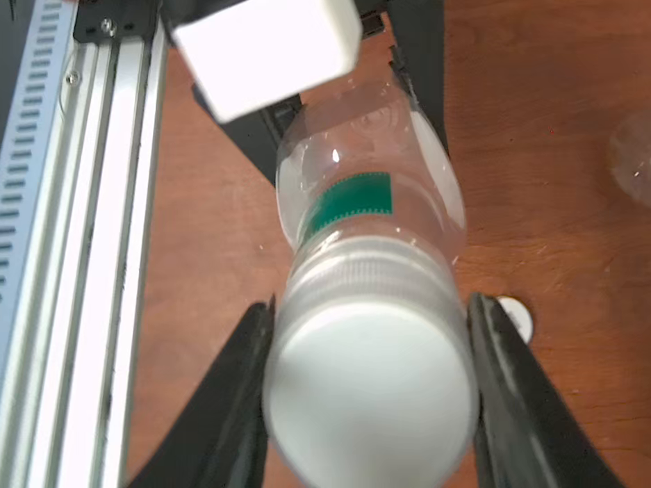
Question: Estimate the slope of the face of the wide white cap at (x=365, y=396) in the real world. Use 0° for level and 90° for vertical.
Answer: 26°

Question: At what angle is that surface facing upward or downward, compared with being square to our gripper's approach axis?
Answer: 23° upward

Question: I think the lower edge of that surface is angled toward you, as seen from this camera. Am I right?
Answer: no

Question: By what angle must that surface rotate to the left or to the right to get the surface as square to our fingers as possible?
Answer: turn it 1° to the right

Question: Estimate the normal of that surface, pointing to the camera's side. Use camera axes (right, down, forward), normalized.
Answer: [-0.12, 0.40, -0.91]

